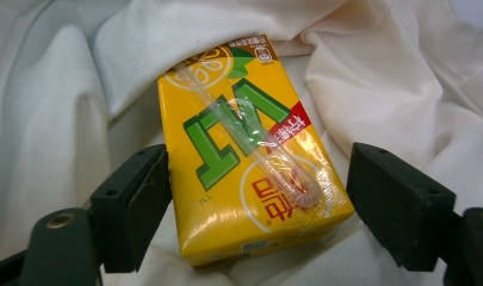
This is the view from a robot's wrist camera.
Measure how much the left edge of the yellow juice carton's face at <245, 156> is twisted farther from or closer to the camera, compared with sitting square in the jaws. 0 deg
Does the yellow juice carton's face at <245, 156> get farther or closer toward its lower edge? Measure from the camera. closer
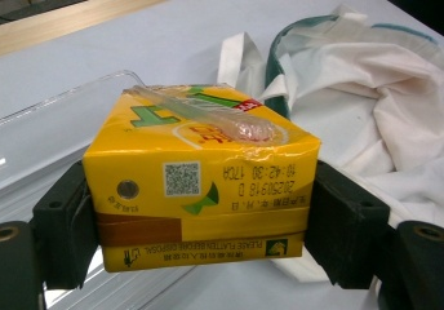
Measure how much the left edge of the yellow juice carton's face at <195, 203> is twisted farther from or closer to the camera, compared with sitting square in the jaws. closer by 2 deg
